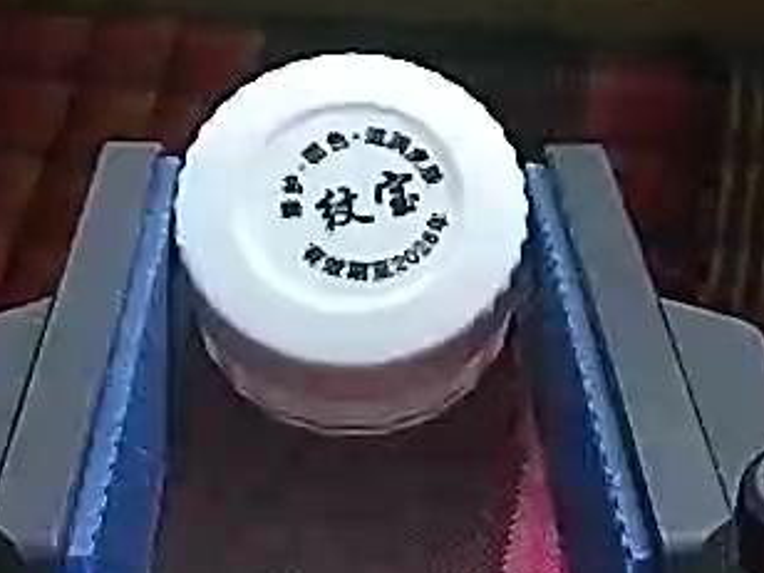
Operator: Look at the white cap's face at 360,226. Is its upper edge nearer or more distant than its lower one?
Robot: More distant.
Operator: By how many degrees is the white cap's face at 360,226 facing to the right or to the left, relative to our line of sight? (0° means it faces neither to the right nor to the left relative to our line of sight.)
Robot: Left by 2°.
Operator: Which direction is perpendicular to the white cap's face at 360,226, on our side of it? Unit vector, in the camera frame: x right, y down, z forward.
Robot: (-0.01, -0.39, -0.92)
